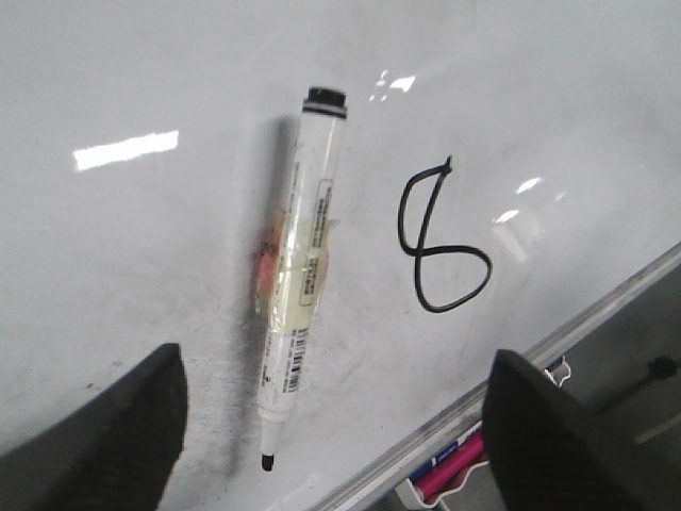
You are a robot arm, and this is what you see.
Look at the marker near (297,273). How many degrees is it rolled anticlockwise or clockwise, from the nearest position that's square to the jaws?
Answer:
Clockwise by 7 degrees.
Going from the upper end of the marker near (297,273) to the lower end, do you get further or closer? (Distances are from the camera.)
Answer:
Further.
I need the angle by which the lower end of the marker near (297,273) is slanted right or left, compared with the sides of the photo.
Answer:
Left by 9 degrees.
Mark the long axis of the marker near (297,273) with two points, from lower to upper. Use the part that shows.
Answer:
(265,470) and (326,88)
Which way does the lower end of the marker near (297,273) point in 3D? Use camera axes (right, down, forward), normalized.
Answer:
x=-0.16, y=0.97, z=0.18
